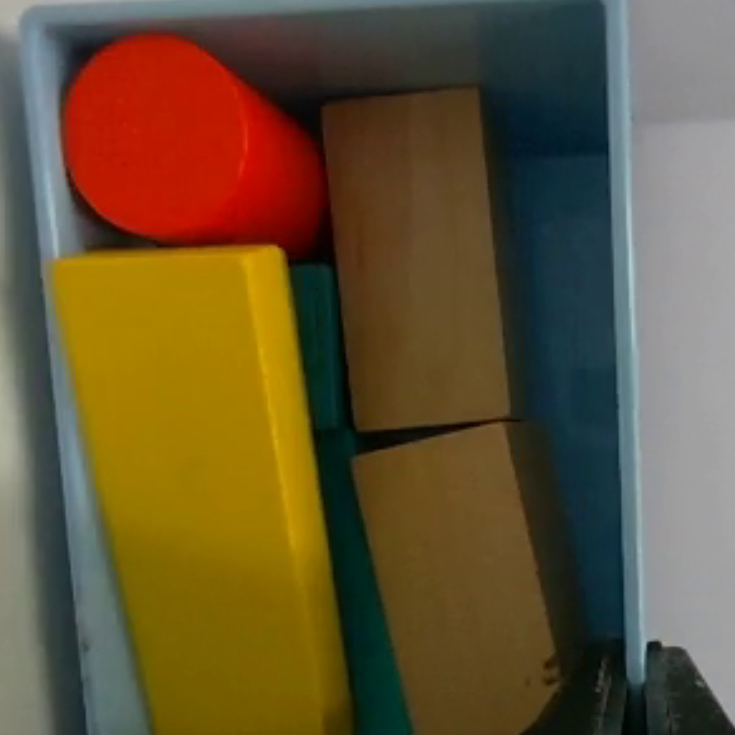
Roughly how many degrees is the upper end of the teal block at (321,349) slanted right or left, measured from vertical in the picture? left by 7 deg
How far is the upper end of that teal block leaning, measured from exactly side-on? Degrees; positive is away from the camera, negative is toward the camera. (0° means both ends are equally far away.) 4
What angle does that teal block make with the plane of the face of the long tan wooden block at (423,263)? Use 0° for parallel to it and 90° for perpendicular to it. 5 deg
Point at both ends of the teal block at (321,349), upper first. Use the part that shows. (311,263) and (330,432)
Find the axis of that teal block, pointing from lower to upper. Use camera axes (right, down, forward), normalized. (-0.09, -1.00, 0.04)
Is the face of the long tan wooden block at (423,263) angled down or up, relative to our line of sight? up
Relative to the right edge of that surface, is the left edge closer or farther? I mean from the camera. farther
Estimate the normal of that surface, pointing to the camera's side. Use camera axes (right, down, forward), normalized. (-0.26, -0.10, -0.96)
